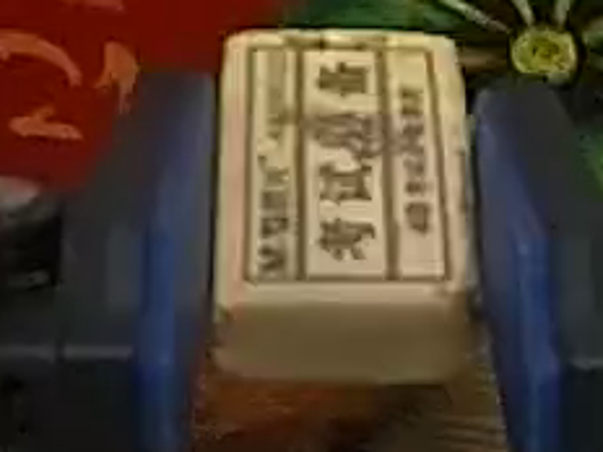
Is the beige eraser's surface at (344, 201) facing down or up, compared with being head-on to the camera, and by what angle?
Up by 40 degrees
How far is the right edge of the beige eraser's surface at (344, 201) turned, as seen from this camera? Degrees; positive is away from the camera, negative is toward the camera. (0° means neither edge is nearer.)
-3
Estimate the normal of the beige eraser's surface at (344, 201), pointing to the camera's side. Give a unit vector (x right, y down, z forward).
x=-0.05, y=-0.63, z=-0.78
